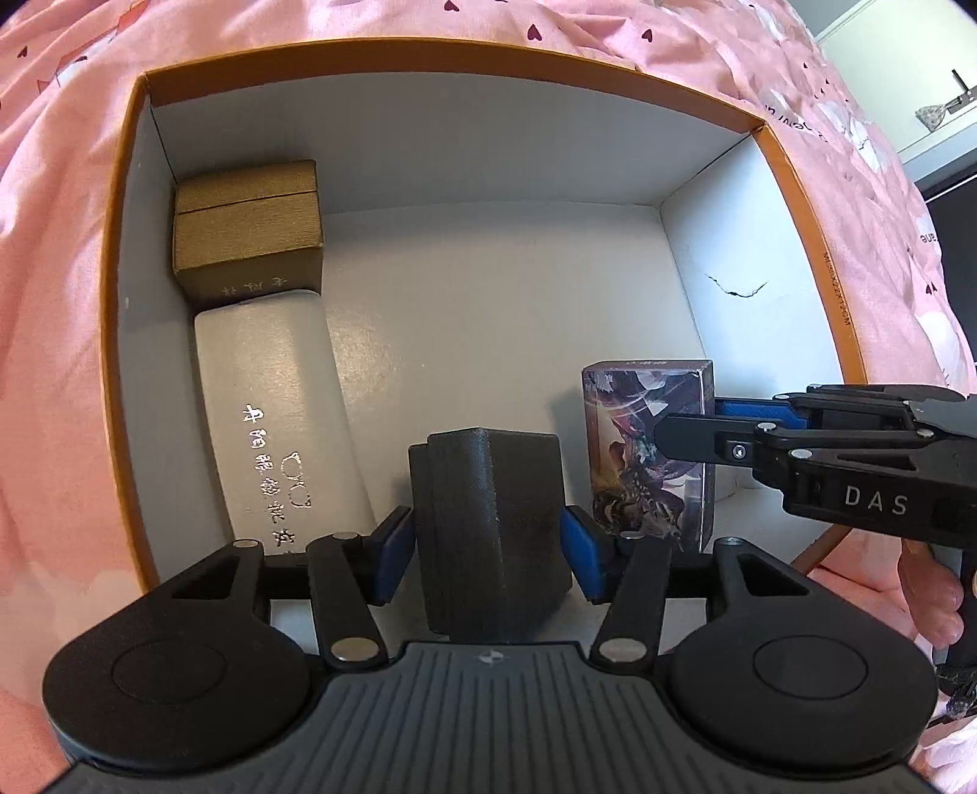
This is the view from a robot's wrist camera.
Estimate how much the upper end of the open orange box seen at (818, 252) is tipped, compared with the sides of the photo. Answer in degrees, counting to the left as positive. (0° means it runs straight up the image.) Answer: 20
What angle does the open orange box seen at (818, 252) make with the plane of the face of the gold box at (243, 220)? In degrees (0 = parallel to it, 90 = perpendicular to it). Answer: 1 deg.
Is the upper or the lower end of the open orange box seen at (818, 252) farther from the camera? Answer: Upper.
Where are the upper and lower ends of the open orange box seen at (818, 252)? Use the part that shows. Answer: (760, 126) and (855, 386)
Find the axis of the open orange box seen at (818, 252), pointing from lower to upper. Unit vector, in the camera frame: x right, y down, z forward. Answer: (-0.24, -0.97, 0.07)
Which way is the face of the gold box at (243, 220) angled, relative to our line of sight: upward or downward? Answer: Up.
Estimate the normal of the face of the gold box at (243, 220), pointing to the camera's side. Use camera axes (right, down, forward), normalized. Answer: (0.38, -0.15, -0.91)
